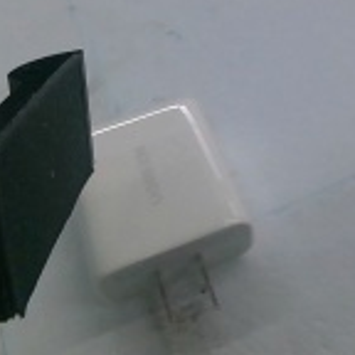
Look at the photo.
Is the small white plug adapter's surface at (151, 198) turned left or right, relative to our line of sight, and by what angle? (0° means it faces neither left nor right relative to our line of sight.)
9° left
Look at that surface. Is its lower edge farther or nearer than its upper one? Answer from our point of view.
nearer
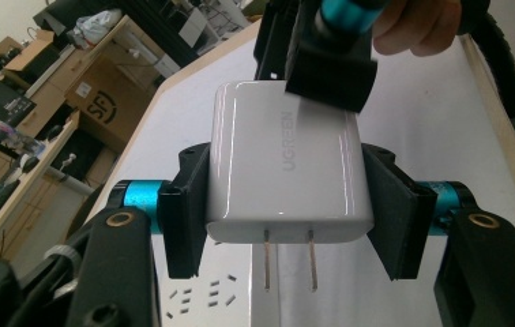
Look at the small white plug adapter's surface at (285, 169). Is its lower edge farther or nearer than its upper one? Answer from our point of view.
nearer
